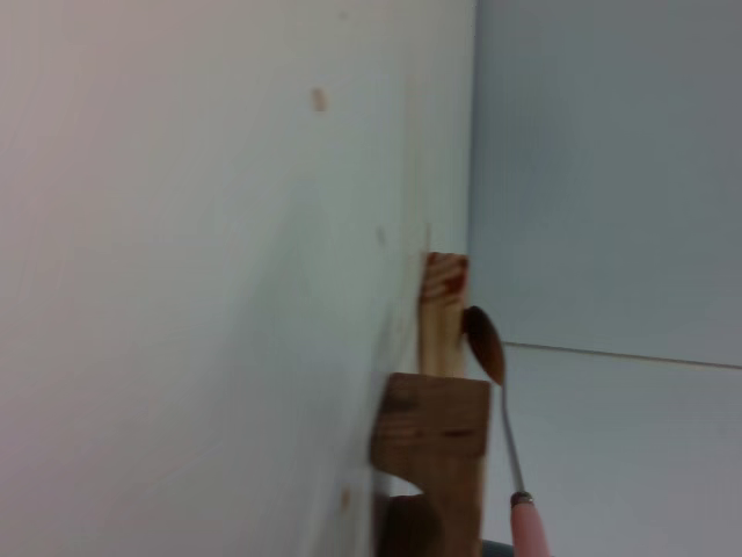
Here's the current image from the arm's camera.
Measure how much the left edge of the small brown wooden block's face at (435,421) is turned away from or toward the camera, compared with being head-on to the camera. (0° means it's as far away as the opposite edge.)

2 degrees away from the camera

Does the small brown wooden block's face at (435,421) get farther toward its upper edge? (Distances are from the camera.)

yes

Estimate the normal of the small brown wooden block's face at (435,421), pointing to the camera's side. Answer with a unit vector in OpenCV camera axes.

(-0.07, -0.85, -0.52)

